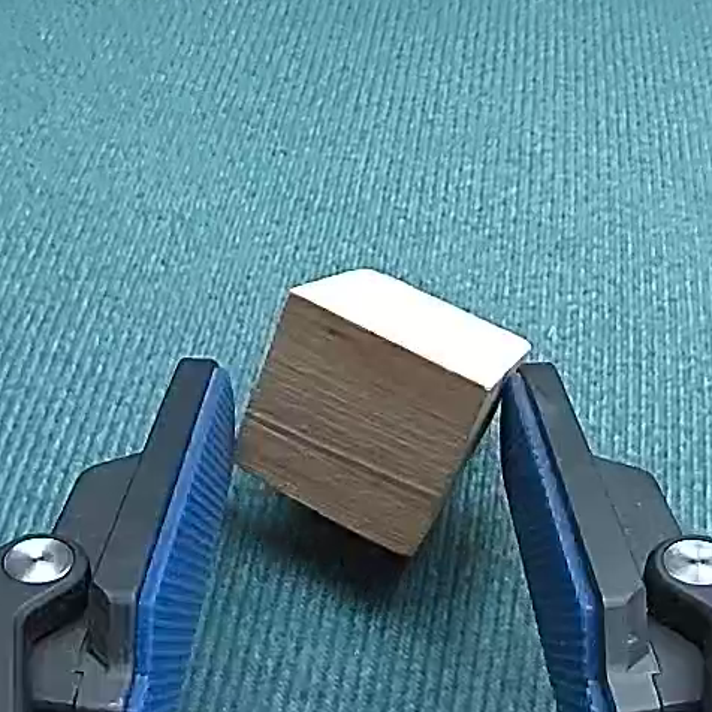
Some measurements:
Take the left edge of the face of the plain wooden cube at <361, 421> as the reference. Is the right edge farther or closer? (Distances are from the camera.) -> Closer.
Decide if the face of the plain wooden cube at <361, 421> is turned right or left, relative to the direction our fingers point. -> Left.
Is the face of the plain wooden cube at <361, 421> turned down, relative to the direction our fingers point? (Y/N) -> N
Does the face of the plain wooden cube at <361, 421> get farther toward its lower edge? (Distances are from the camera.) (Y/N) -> Y
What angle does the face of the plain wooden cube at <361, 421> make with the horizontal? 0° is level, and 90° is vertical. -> 50 degrees.
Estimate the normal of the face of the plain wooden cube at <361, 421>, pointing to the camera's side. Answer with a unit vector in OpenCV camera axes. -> [-0.37, 0.26, -0.89]
